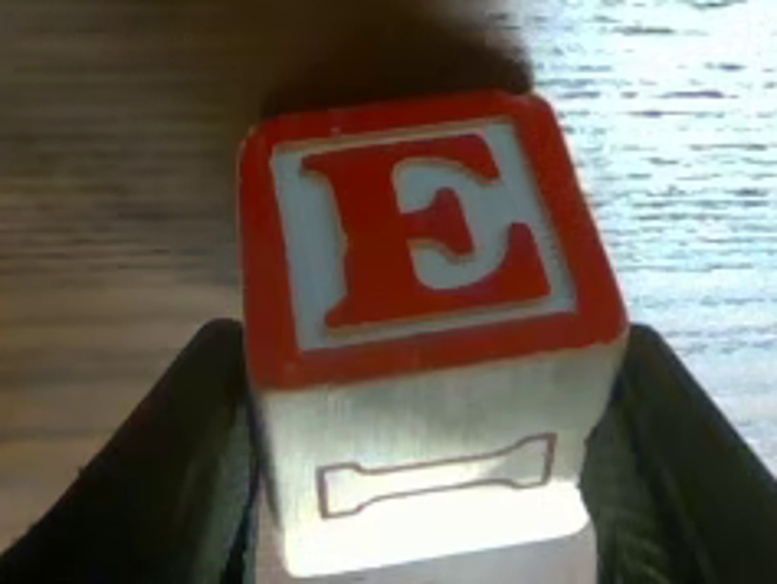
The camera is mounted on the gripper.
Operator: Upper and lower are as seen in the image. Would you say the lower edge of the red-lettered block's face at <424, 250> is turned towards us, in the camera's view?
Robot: Yes.
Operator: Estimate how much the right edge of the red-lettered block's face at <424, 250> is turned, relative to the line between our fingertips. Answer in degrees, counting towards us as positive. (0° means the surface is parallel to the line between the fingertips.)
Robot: -3
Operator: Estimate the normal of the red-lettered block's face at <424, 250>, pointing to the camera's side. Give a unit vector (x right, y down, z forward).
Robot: (0.02, -0.48, -0.88)
